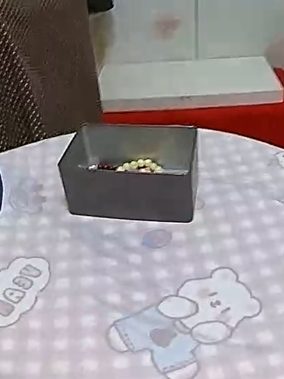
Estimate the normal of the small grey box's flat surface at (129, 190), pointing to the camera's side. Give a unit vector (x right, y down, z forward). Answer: [-0.18, 0.63, -0.76]
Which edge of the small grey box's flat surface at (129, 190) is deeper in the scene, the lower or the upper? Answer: Lower.
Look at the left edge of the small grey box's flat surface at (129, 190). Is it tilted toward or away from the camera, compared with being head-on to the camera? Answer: Away.
